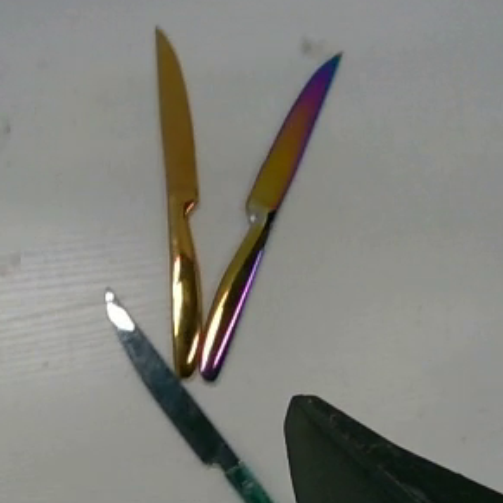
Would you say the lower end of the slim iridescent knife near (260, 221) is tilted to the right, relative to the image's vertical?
no

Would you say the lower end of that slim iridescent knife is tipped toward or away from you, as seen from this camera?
toward

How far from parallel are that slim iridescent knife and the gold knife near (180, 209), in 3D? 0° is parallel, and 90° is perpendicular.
24 degrees

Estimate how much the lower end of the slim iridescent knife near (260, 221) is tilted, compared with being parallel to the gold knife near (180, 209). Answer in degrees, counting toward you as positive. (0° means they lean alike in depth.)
2

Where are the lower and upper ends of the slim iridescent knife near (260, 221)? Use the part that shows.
(198, 377) and (327, 50)

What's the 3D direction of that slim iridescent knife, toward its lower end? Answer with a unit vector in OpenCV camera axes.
[-0.34, 0.87, -0.35]

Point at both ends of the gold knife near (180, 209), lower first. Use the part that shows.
(189, 377) and (170, 27)

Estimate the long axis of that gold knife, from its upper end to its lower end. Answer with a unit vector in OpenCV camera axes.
[0.08, 0.94, -0.32]

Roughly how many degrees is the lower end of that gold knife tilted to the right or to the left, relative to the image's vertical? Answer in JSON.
{"direction": "right", "degrees": 3}

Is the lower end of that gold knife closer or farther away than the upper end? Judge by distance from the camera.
closer

